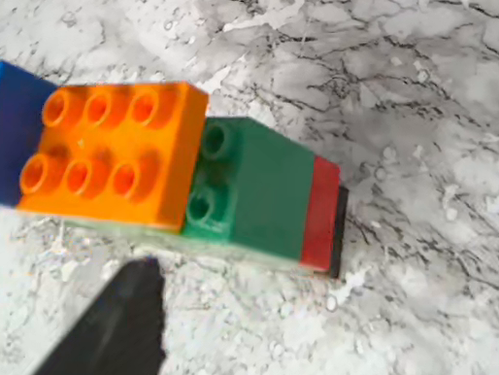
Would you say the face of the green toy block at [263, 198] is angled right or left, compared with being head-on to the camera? right
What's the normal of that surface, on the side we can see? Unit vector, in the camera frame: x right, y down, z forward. [0.80, 0.06, -0.59]
